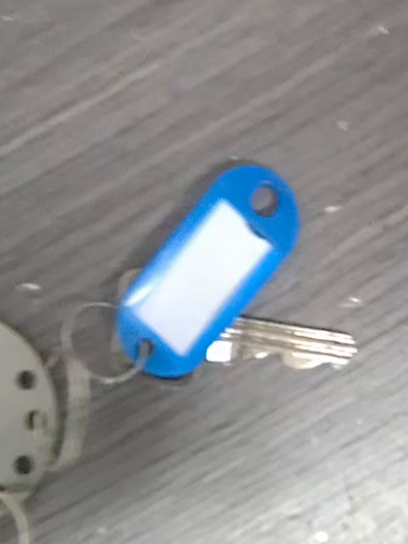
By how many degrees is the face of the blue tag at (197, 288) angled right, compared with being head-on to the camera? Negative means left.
3
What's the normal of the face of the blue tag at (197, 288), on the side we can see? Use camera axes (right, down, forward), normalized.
[0.07, 0.04, -1.00]
